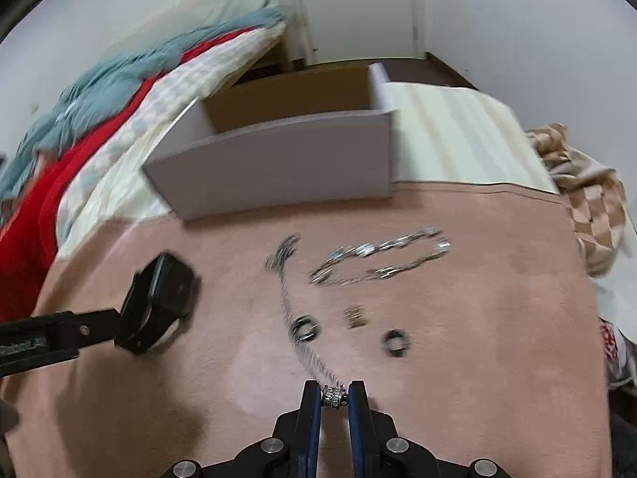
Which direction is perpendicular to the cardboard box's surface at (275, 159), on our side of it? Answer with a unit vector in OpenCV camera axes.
(-0.06, 0.77, -0.64)

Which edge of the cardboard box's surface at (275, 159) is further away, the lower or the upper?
The lower edge

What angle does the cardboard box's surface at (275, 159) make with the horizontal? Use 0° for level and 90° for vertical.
90°

